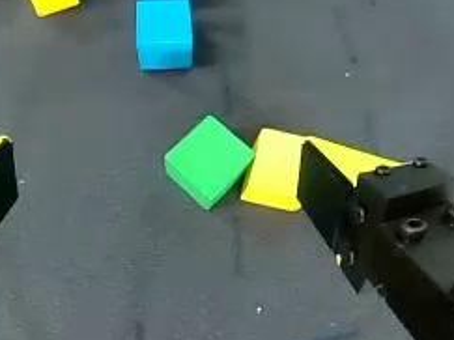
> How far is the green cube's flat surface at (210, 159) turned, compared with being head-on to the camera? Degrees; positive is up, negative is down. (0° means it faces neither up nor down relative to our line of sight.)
16
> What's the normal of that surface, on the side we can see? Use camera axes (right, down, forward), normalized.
x=0.09, y=-0.25, z=-0.96
